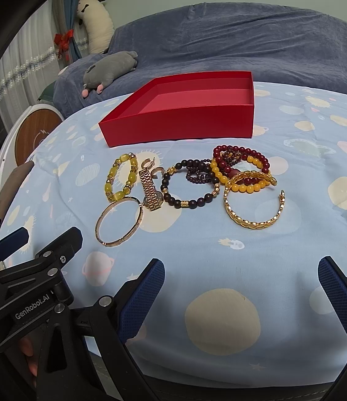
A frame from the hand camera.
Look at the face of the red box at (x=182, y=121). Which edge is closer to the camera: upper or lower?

The upper edge

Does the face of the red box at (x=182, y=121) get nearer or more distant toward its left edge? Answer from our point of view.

More distant

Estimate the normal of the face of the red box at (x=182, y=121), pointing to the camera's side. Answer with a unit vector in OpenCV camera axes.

(-0.23, 0.78, -0.58)

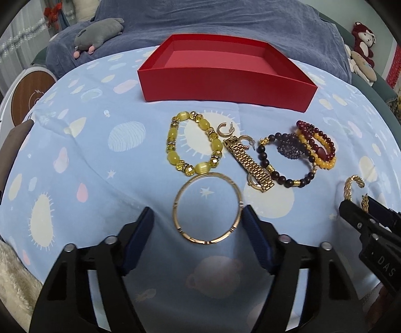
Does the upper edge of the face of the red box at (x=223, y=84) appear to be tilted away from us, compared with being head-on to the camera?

Nope

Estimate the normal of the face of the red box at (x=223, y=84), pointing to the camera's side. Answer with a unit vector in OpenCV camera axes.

(-0.03, 0.86, -0.50)

